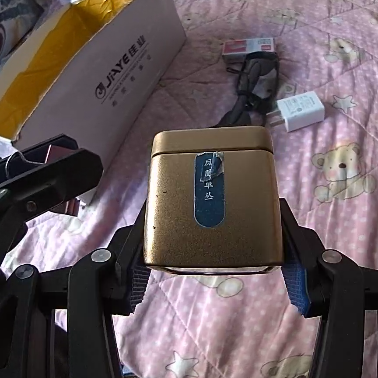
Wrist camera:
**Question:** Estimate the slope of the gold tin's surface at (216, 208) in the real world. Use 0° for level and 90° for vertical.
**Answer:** 11°

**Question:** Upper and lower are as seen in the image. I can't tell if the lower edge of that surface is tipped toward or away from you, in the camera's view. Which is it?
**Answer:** toward me

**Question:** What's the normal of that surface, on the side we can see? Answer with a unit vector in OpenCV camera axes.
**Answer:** x=-0.21, y=-0.30, z=-0.93

